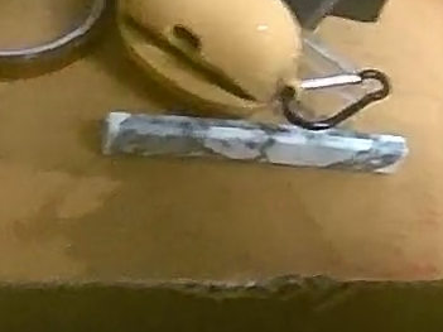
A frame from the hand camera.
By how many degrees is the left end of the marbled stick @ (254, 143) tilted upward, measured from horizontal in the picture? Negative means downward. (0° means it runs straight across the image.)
5
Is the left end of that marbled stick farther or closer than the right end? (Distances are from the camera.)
Closer
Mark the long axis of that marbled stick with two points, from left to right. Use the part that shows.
(100, 131) and (407, 159)
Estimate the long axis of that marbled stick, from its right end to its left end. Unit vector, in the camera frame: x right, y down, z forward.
(-0.94, -0.07, -0.34)
